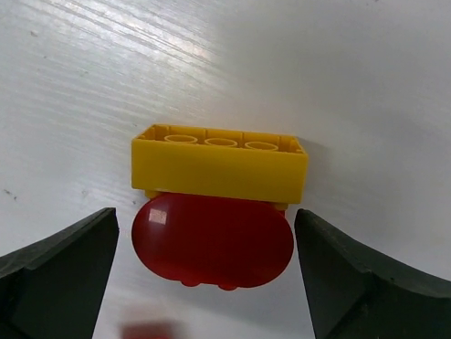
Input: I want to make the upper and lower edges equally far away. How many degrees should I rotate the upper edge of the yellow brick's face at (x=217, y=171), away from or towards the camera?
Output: turn it 17° away from the camera
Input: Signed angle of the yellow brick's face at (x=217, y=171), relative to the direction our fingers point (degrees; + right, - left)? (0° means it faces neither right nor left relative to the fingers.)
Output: -5
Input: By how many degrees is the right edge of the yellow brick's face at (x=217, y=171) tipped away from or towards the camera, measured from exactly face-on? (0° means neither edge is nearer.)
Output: 5° towards
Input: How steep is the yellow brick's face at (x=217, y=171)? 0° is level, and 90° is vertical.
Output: 2°
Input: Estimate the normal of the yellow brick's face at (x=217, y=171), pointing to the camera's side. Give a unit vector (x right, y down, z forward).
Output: x=-0.06, y=0.28, z=-0.96
